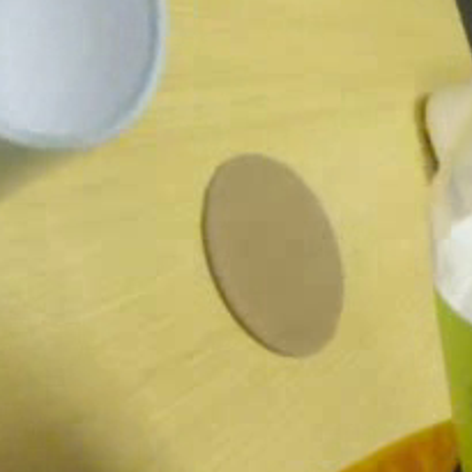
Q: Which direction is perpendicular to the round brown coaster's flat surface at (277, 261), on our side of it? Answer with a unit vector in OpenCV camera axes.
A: [0.75, -0.27, -0.60]
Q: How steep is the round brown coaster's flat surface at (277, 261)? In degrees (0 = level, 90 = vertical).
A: 2 degrees
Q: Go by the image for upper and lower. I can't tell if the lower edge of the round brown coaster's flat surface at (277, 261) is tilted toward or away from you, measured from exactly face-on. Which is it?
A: toward
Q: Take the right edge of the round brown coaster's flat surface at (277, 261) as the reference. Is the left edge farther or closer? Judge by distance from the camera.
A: closer
